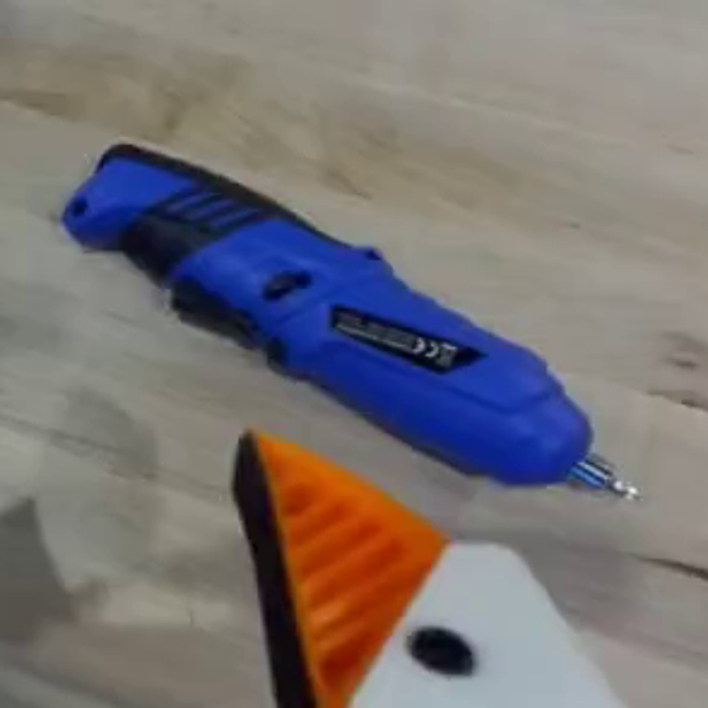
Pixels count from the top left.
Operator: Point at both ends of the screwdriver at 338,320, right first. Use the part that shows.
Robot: 637,496 and 85,173
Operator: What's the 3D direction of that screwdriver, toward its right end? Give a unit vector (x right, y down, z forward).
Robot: x=0.84, y=0.54, z=0.02
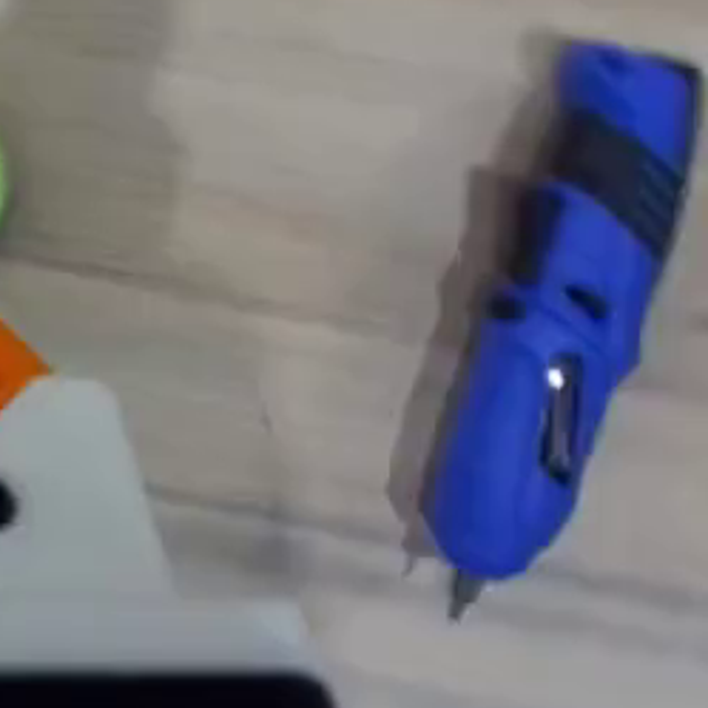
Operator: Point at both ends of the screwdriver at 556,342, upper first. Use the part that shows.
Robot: 664,51 and 454,618
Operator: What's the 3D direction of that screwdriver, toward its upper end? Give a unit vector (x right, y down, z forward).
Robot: x=0.30, y=-0.94, z=-0.17
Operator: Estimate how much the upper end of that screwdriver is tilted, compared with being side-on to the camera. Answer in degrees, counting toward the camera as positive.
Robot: 7
